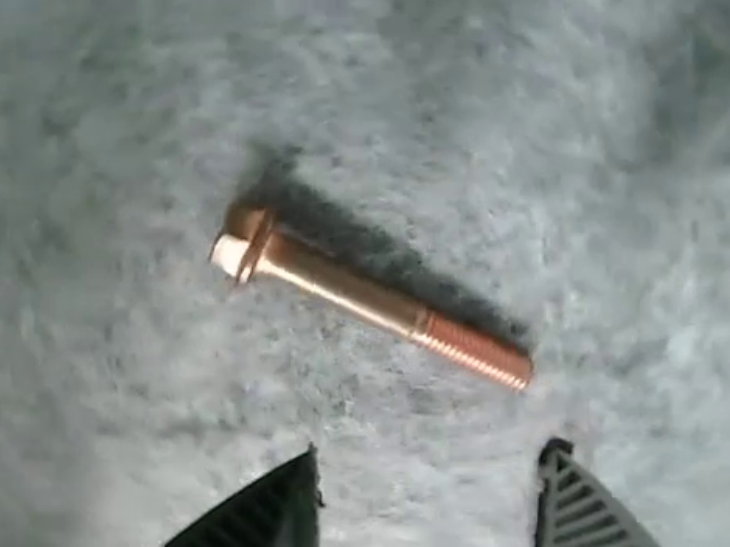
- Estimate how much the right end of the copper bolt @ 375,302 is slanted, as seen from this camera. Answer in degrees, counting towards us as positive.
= -13
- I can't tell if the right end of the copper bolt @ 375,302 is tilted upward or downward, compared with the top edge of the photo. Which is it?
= down
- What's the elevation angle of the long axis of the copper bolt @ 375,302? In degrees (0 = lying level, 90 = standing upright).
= 5°
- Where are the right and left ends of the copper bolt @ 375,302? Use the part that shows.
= 531,377 and 220,228
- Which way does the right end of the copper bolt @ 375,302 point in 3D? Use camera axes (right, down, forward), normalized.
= x=0.89, y=0.43, z=0.18
